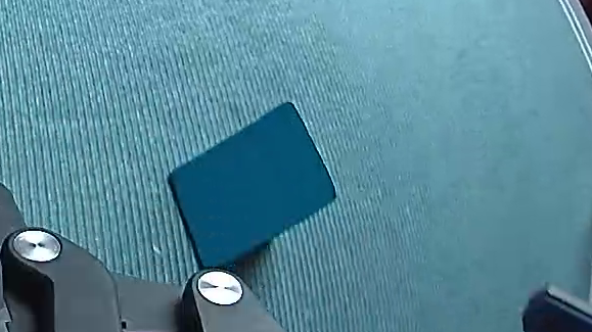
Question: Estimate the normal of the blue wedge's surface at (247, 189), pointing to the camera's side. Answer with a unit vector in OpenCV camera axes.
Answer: (0.01, -0.06, -1.00)

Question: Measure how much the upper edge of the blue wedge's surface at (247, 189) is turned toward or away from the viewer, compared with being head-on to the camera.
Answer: 2 degrees away from the viewer.

